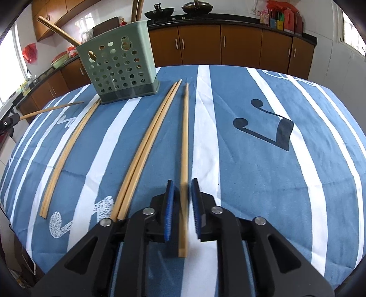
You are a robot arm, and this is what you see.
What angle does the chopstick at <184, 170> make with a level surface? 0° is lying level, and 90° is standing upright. 1 degree
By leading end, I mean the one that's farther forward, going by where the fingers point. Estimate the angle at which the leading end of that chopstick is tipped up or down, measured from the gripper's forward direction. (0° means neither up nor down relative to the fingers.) Up by 38 degrees
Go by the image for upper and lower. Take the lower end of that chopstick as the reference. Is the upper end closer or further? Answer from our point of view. Further
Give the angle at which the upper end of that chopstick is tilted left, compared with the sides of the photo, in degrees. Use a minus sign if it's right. -1
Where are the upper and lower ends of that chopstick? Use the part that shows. <186, 83> and <182, 257>
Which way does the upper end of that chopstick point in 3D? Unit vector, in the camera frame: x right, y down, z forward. x=0.03, y=-0.79, z=0.61
